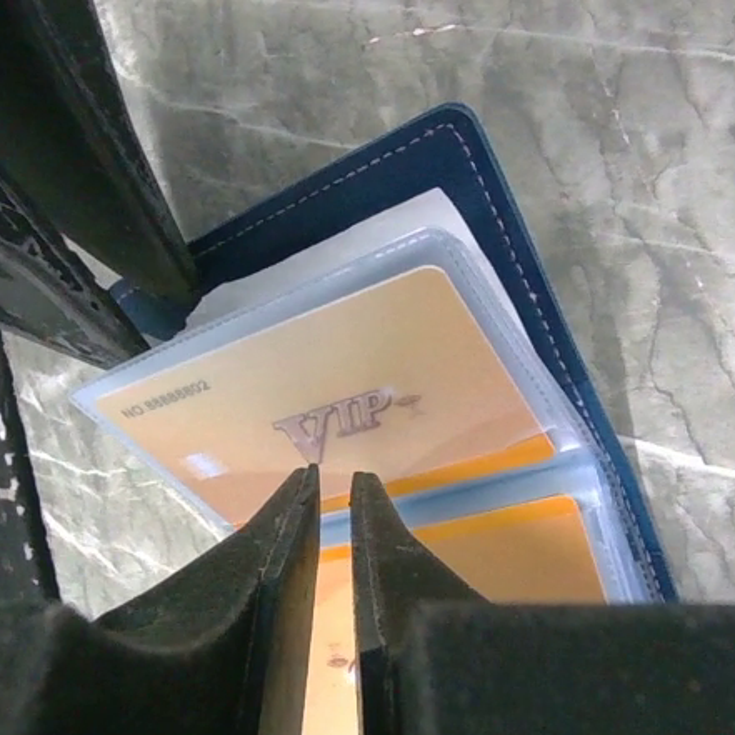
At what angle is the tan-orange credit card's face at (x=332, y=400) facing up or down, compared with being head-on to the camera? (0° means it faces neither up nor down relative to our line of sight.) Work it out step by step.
Normal (right, down, forward): (-0.19, 0.58, -0.79)
Result: 39° down

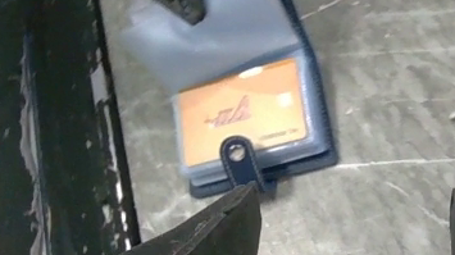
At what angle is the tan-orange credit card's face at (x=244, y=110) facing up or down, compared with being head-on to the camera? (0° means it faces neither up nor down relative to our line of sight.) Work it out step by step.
Normal (right, down, forward): (-0.48, -0.22, -0.85)
Result: 16° up

